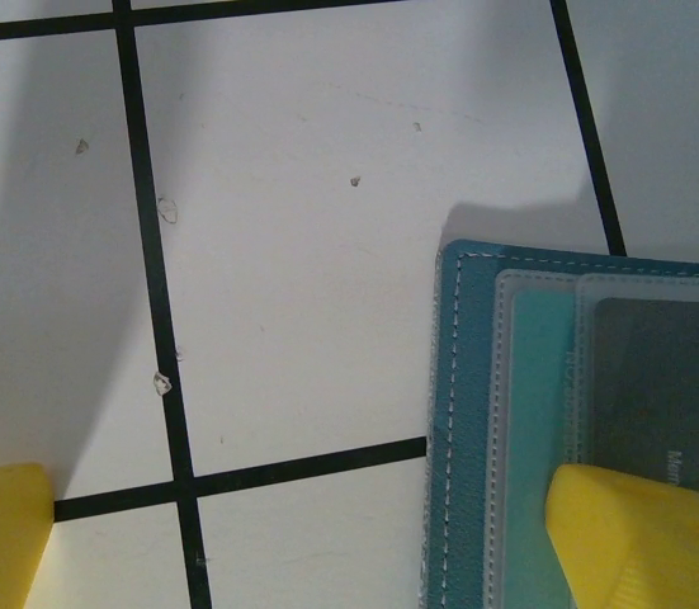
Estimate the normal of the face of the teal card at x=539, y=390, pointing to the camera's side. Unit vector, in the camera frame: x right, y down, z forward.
[0.08, -0.16, -0.98]
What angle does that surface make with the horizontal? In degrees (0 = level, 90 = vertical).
7°.
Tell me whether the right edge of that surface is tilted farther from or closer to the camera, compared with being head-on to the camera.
Farther.
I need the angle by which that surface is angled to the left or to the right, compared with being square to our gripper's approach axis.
Left by 2°.
